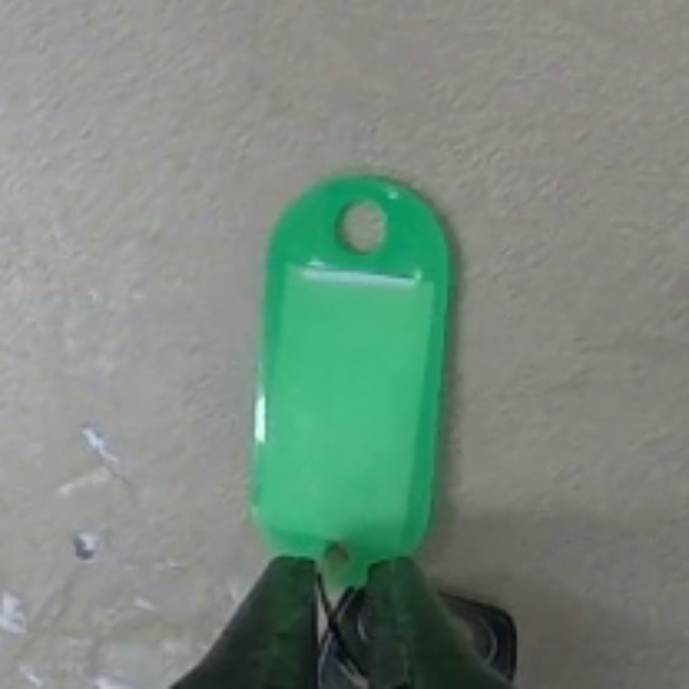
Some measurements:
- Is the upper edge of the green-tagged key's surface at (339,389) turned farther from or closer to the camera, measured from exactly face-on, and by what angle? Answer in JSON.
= {"direction": "closer", "degrees": 4}
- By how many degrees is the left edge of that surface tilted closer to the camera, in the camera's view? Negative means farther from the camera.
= -11
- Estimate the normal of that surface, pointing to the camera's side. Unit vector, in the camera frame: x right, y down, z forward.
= x=-0.18, y=0.04, z=-0.98
